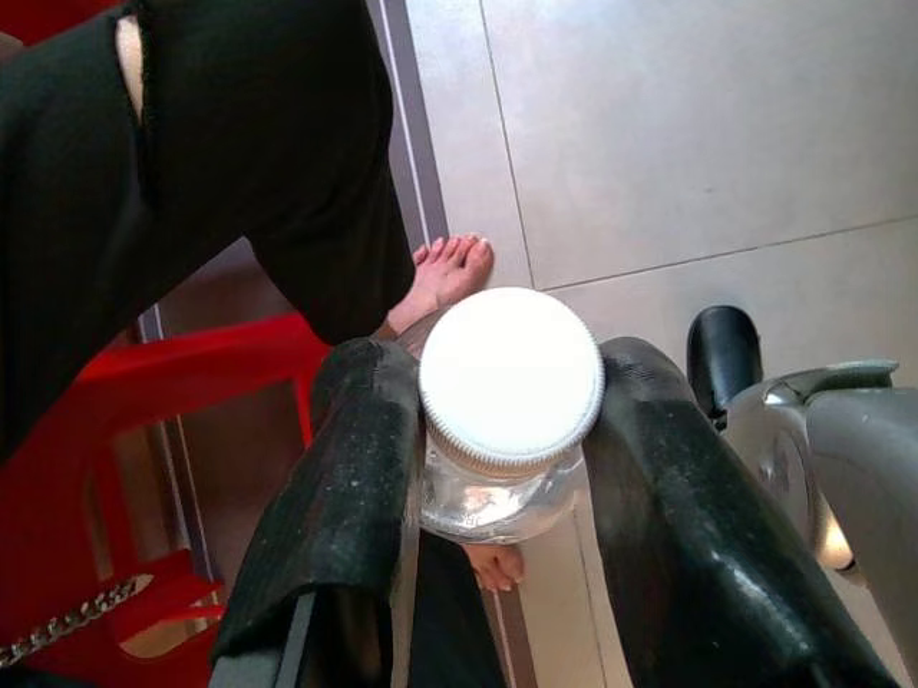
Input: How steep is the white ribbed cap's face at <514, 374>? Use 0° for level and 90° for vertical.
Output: 31 degrees
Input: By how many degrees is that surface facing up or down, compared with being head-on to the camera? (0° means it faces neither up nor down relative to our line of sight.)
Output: up by 22 degrees
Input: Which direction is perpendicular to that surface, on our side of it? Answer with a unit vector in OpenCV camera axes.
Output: [-0.04, -0.43, -0.90]
